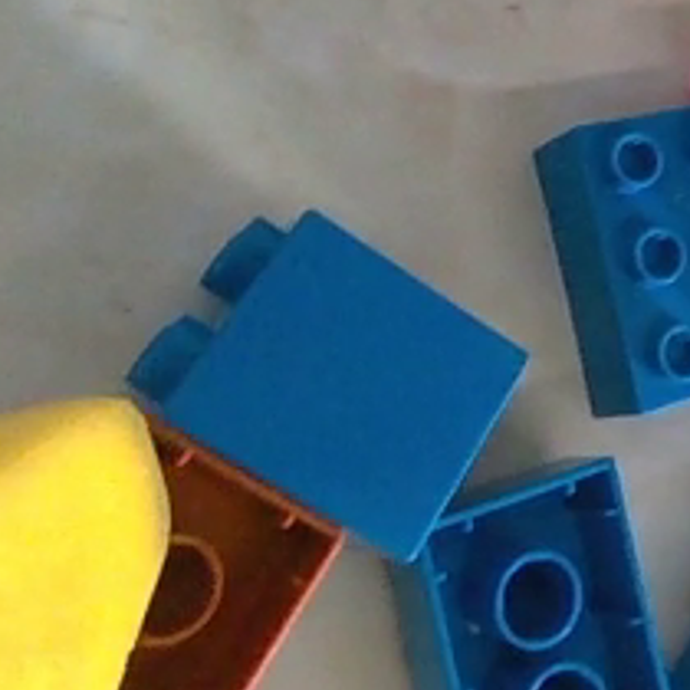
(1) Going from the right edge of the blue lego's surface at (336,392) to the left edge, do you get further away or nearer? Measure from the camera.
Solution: nearer
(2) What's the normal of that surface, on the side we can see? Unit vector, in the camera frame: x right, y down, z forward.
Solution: (0.18, -0.05, -0.98)
